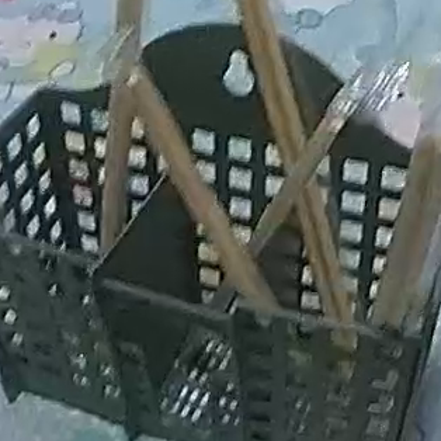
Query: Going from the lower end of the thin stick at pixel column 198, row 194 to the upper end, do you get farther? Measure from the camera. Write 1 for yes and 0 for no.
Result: 0
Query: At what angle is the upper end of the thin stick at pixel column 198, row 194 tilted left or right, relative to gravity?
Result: left by 22 degrees
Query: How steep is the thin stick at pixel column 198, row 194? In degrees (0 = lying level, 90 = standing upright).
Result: 66 degrees
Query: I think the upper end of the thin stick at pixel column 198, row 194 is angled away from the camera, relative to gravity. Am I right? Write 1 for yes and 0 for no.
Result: 1
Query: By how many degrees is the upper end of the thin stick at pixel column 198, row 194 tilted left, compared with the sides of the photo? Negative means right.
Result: 29
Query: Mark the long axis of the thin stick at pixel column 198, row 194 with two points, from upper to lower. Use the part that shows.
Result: column 130, row 71 and column 267, row 316
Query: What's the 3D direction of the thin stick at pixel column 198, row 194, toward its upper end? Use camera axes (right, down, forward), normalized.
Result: (-0.41, -0.76, -0.50)
